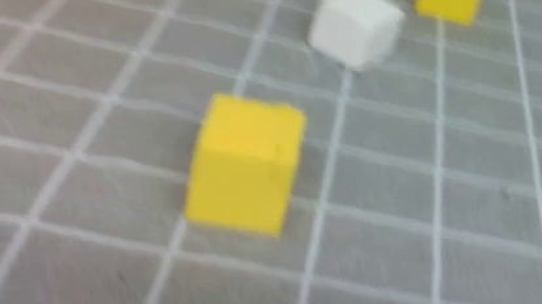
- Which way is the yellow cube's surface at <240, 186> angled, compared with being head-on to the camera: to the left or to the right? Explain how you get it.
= Normal (right, down, forward): (-0.12, 0.59, -0.80)
Result: left
